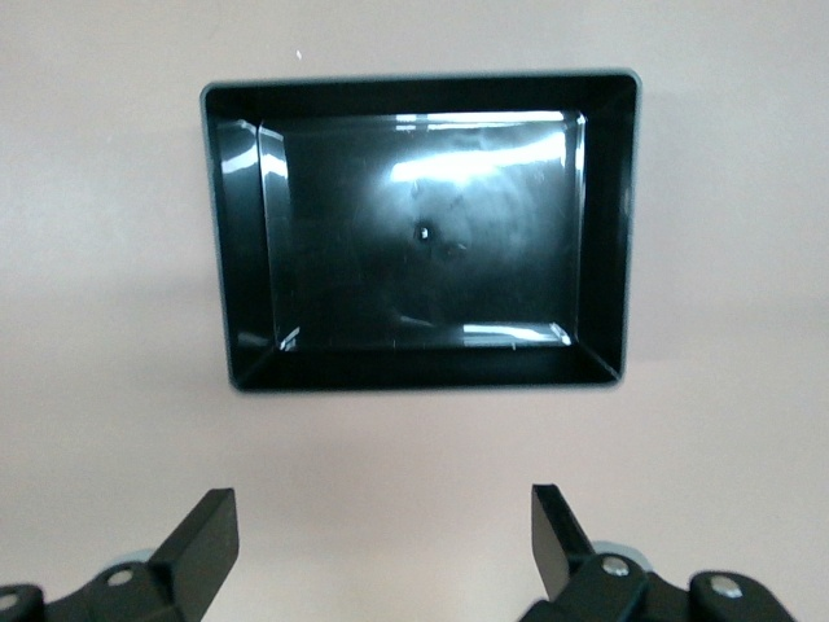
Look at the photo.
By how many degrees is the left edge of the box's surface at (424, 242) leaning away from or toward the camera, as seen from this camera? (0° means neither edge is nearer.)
1° away from the camera
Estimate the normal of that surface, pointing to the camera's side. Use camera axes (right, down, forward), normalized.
(-0.03, 0.22, -0.98)
